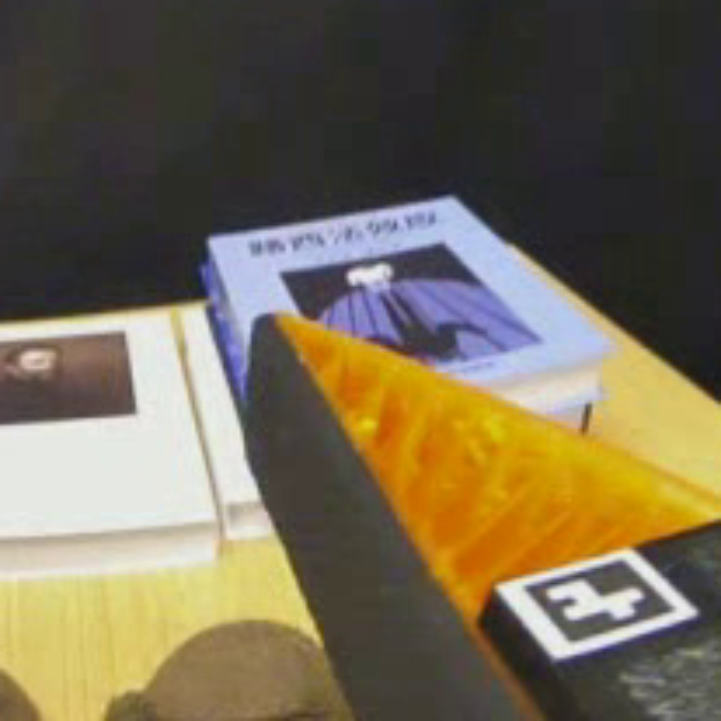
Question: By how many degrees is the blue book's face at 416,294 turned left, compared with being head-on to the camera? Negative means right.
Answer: 5

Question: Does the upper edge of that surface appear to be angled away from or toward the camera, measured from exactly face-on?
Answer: away

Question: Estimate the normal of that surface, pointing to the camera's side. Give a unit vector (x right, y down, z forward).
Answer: (-0.05, -0.82, -0.57)

